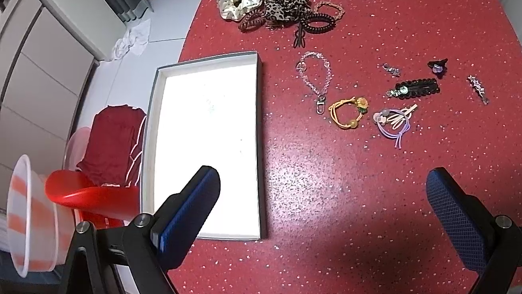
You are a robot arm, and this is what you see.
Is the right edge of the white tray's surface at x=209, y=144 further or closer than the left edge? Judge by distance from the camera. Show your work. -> Normal (right, down, forward): [-0.26, -0.22, -0.94]
Result: closer
